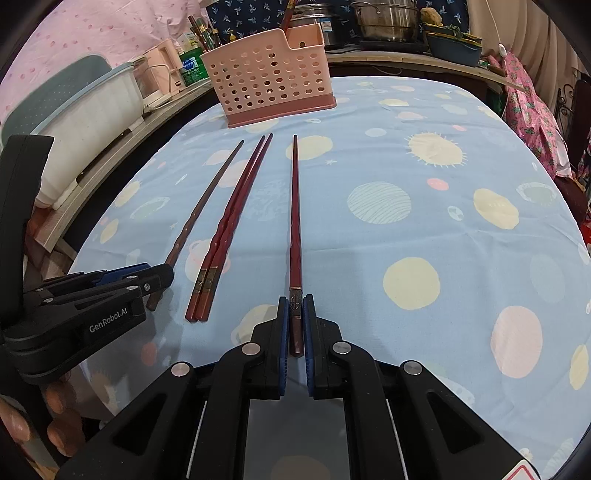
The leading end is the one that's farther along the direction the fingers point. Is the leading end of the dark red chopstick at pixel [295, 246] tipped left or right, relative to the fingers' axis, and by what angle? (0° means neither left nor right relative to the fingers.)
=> 1 degree left
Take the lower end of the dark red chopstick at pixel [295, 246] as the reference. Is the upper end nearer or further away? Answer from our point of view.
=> Further away
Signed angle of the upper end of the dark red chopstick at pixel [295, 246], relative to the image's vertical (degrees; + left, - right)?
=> 0
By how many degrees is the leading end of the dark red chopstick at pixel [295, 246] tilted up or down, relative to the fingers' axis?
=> 36 degrees up
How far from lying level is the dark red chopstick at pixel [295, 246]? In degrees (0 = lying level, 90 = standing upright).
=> 2 degrees
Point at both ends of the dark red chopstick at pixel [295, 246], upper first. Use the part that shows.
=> [295, 135] and [296, 357]
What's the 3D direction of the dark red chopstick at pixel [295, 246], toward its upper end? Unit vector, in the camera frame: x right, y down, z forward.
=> (-0.01, -0.75, 0.66)
